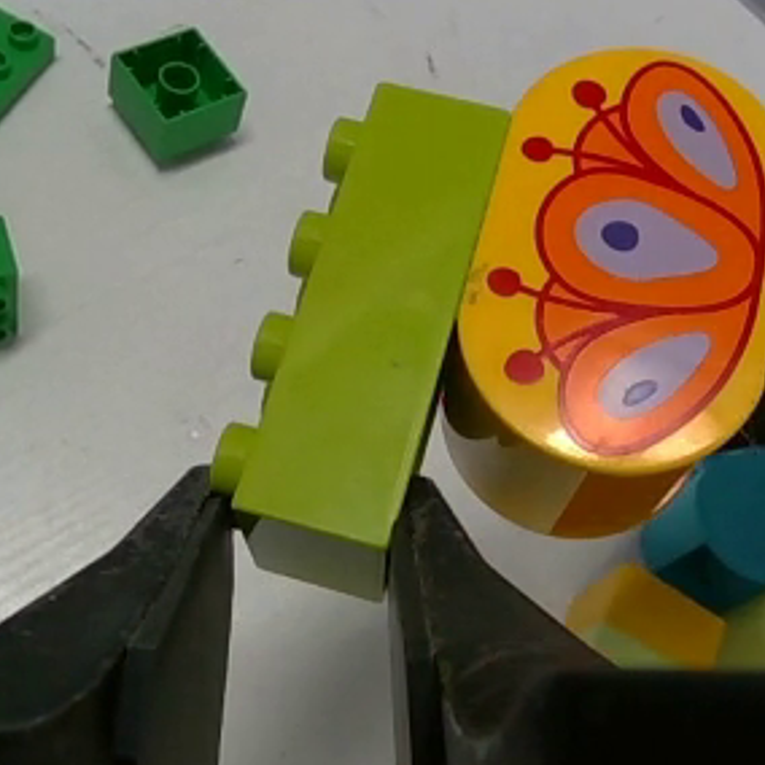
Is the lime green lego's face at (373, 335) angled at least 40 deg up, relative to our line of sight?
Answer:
no
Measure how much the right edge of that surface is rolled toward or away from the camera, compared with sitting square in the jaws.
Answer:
3 deg toward
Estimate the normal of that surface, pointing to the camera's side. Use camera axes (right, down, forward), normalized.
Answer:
[-0.04, -0.34, -0.94]
